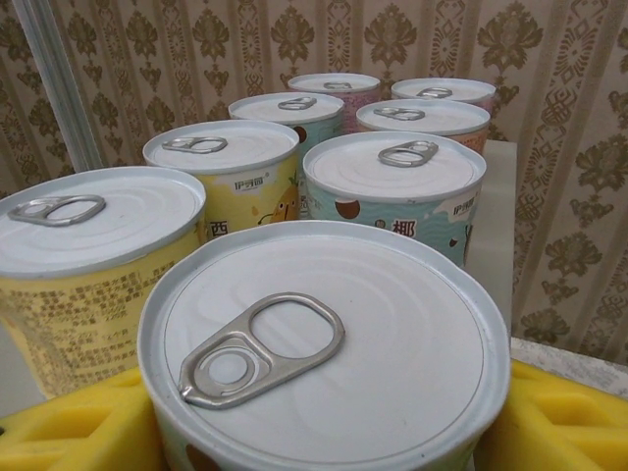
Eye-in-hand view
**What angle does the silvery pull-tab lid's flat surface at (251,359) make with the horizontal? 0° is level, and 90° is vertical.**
4°.

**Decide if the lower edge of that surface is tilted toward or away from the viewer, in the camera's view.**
Toward.

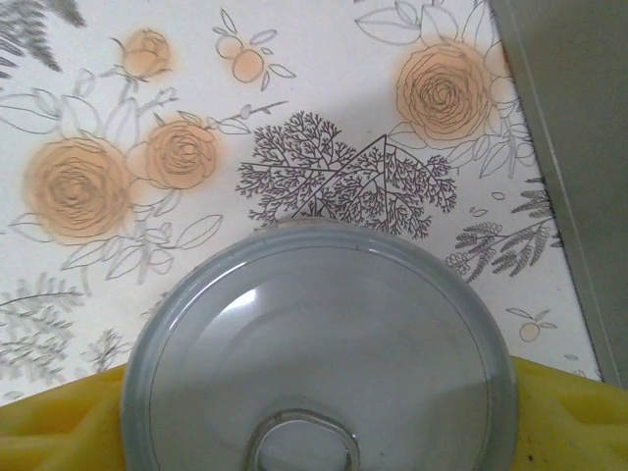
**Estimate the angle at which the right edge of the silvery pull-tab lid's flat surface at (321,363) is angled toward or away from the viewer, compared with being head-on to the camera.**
5° away.

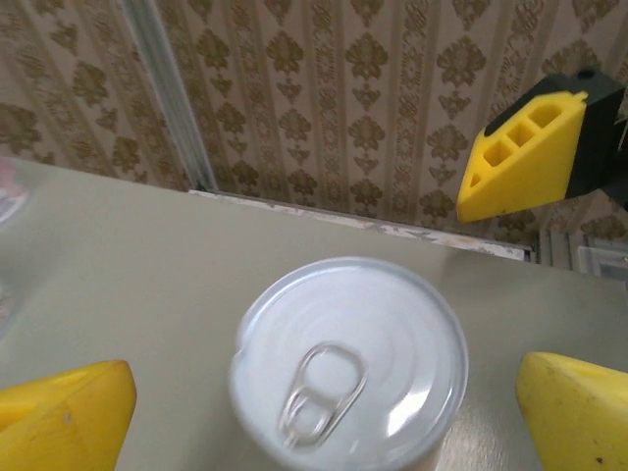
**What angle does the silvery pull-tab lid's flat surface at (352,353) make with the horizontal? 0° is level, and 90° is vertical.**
2°.

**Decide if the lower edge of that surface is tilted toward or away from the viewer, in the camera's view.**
Toward.

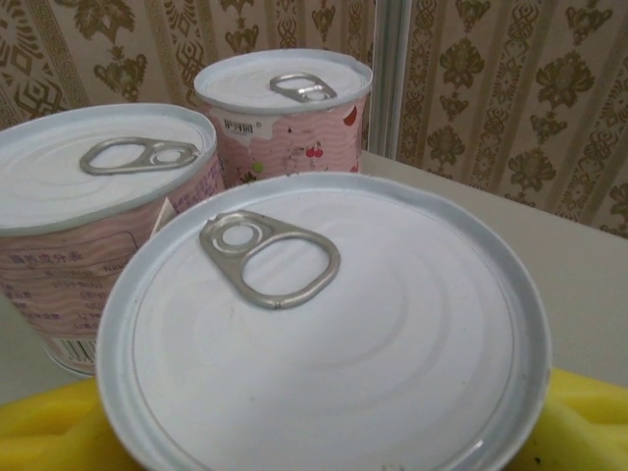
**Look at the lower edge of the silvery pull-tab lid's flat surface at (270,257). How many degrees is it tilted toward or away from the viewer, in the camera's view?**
46° toward.

